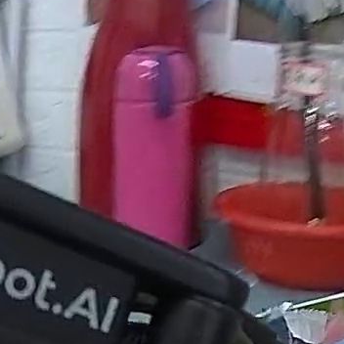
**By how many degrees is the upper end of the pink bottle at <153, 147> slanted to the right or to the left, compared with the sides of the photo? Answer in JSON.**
{"direction": "right", "degrees": 1}

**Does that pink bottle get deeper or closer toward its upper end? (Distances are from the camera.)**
Closer

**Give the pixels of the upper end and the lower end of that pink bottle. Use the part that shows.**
<156, 46> and <153, 248>

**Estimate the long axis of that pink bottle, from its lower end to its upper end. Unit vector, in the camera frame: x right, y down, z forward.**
(0.00, -0.97, -0.25)

